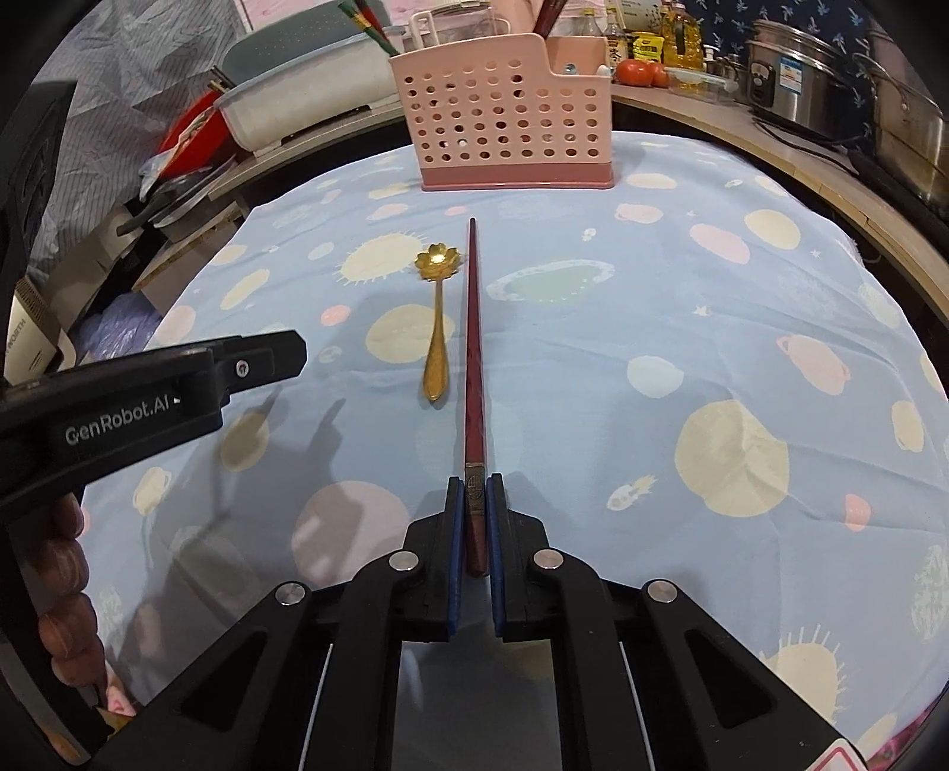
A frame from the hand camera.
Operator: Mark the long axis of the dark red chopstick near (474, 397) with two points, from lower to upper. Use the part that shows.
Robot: (476, 576) and (472, 217)
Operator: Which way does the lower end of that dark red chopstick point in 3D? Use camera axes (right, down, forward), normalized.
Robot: [0.01, 0.76, -0.66]
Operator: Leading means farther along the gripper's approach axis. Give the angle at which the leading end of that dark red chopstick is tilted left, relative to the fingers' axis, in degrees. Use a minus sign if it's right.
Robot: 1
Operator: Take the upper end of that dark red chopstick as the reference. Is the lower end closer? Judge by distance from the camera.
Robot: yes
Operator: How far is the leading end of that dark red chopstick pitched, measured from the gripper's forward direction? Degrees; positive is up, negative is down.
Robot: 36
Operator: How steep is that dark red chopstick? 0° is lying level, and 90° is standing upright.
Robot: 2°
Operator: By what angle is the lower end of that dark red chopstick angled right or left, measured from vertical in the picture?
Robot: right by 1°
